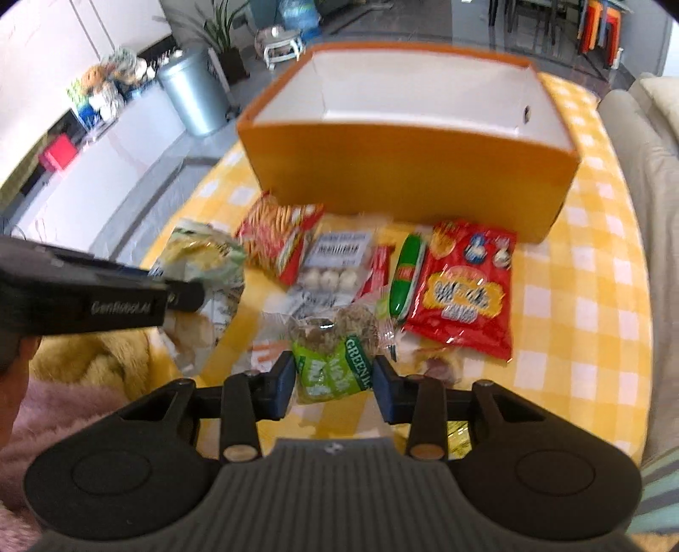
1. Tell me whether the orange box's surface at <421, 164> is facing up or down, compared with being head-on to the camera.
down
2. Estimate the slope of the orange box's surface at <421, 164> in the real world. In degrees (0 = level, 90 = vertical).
89 deg
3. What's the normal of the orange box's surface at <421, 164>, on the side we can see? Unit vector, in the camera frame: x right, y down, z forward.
[-0.27, 0.84, -0.48]
